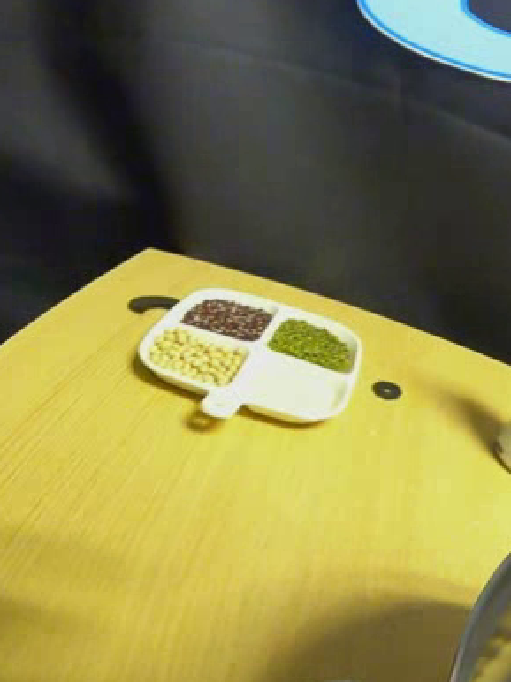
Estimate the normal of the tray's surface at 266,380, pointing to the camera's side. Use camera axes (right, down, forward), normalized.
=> [0.24, -0.83, -0.50]
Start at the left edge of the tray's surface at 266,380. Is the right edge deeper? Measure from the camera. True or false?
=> true
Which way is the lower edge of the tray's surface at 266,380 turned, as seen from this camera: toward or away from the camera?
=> toward
